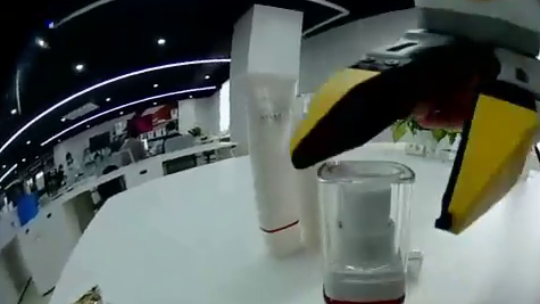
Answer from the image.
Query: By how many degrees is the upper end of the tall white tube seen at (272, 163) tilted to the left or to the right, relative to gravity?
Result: To the left by 2°.
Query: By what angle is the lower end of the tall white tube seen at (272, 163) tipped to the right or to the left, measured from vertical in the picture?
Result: To the right by 6°.
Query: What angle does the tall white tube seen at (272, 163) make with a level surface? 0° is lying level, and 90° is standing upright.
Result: 87°.
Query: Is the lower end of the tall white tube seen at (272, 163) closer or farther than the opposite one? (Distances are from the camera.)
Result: Farther.
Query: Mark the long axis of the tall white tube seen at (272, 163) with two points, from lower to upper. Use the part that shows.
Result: (285, 255) and (267, 72)
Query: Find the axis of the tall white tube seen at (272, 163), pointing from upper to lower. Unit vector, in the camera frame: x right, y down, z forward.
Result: (0.11, 0.99, 0.09)
